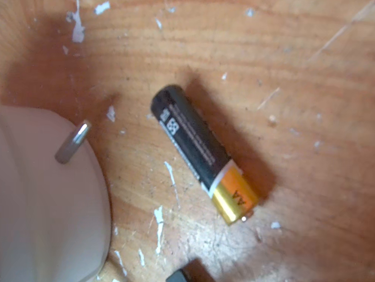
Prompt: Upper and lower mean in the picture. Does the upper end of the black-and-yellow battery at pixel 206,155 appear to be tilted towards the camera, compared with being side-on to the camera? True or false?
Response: False.

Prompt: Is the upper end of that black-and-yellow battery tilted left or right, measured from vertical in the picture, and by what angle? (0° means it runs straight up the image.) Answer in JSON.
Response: {"direction": "left", "degrees": 33}

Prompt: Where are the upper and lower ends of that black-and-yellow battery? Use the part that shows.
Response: 162,88 and 247,218

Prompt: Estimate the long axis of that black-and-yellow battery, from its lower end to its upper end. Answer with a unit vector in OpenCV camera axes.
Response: (-0.53, -0.76, 0.37)

